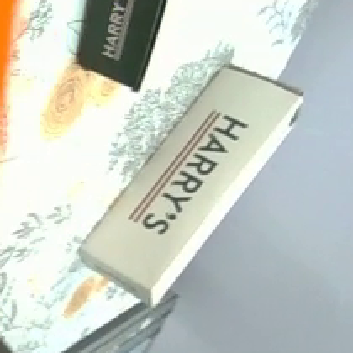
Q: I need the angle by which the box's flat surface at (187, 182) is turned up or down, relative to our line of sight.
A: 27° up.
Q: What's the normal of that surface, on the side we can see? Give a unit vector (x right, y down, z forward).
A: [-0.02, -0.47, -0.88]
